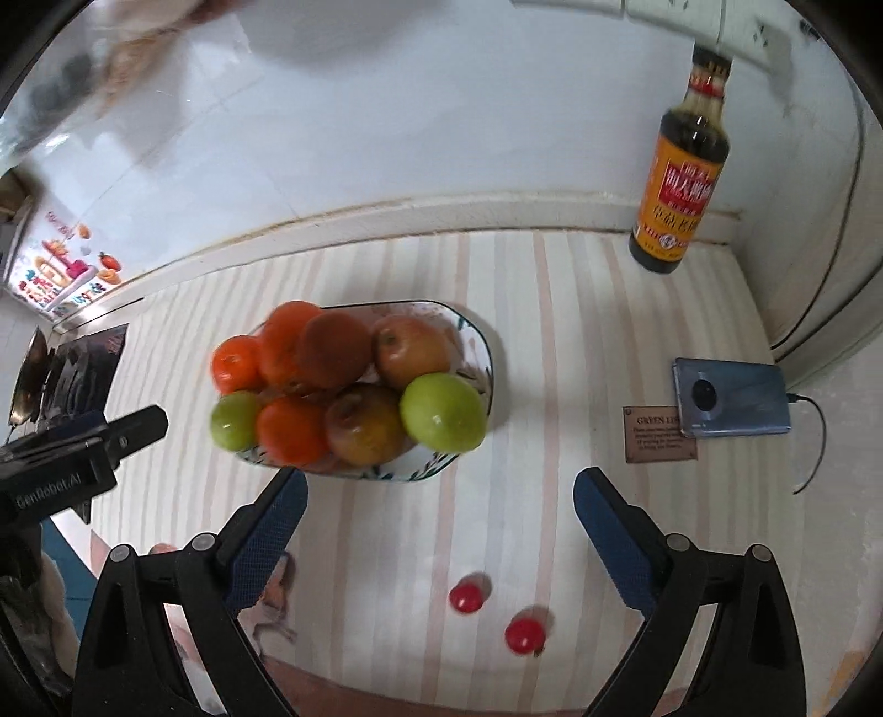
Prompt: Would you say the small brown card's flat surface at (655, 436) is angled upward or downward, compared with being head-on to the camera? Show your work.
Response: Normal (right, down, forward): [-0.17, -0.42, -0.89]
Result: upward

